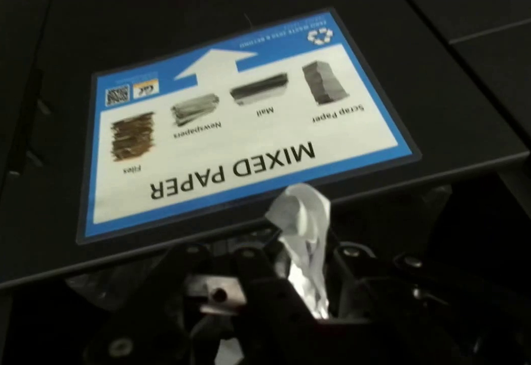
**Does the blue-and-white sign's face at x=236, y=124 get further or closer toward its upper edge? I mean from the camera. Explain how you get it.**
Normal (right, down, forward): x=-0.13, y=-0.55, z=-0.82
Result: Further

